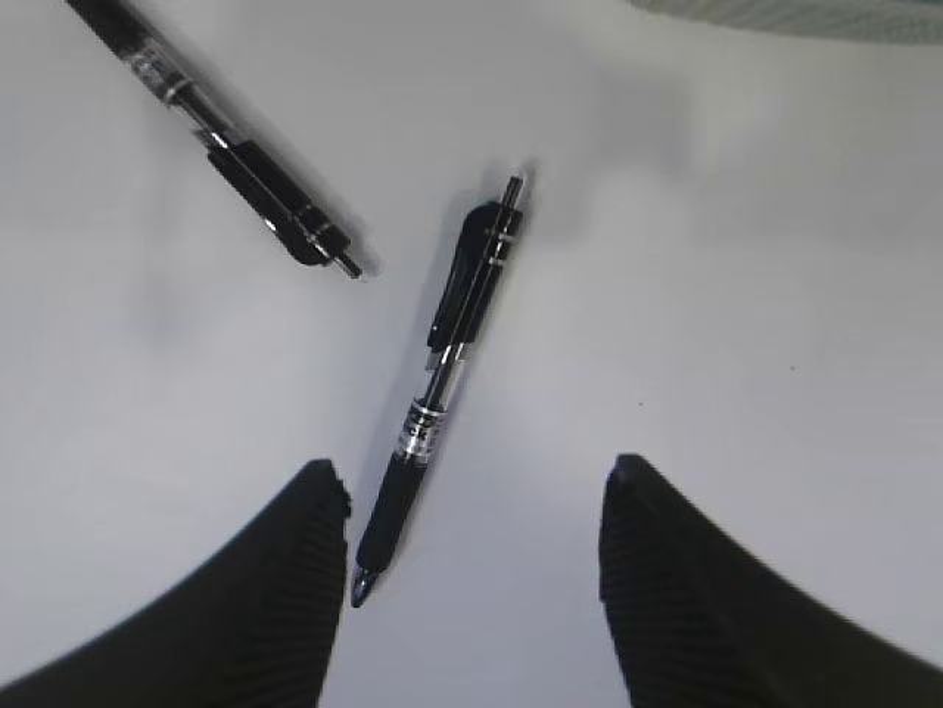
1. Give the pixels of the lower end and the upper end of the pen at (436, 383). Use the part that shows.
(357, 607) and (511, 174)
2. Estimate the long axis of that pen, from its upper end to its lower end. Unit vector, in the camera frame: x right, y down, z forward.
x=-0.33, y=0.92, z=0.21
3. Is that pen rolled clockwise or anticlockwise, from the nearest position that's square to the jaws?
Clockwise.
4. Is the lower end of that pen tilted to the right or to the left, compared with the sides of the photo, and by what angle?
20 degrees to the left.
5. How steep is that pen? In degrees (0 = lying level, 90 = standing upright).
0 degrees.
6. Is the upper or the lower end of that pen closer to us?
The upper end.
